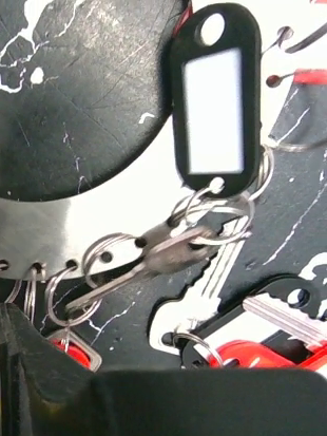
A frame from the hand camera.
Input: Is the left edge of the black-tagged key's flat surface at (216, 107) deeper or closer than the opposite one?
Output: Deeper.
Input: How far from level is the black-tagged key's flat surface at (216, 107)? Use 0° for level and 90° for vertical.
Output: 33°.
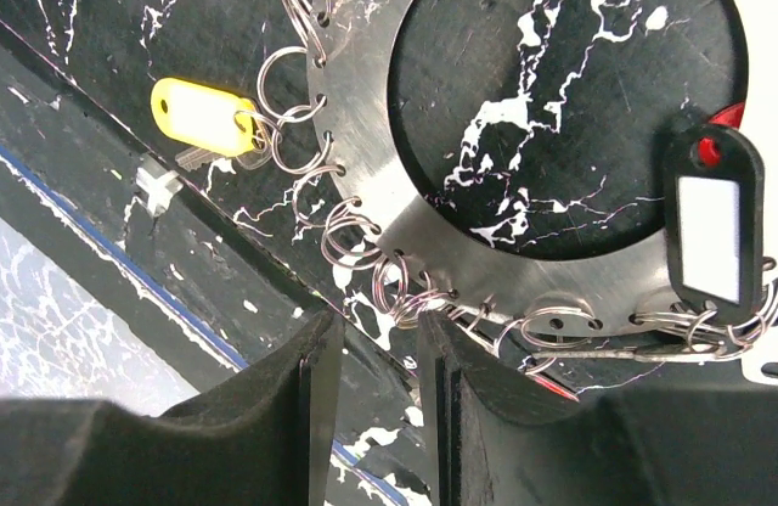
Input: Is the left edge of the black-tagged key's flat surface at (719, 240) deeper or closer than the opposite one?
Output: Deeper.
